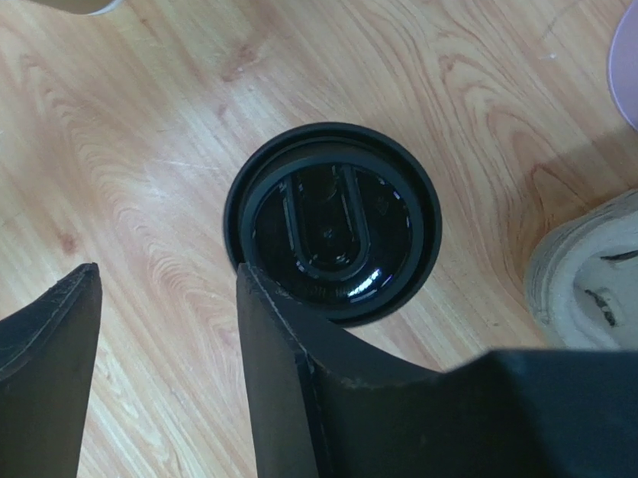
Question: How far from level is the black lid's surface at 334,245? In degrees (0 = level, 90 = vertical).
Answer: 6 deg

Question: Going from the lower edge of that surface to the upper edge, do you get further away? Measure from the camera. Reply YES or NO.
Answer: NO

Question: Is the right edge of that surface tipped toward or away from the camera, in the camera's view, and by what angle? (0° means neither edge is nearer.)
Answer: Away by 7 deg

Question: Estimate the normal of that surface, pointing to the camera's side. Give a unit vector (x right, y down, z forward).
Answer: x=0.09, y=0.20, z=-0.97

